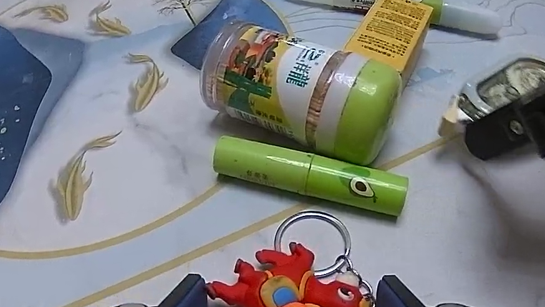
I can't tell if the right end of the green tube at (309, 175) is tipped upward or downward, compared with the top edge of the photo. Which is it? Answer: Down
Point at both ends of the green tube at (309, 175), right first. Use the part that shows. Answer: (405, 198) and (213, 152)
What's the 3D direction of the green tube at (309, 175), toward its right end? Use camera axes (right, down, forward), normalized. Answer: (0.96, 0.23, -0.19)
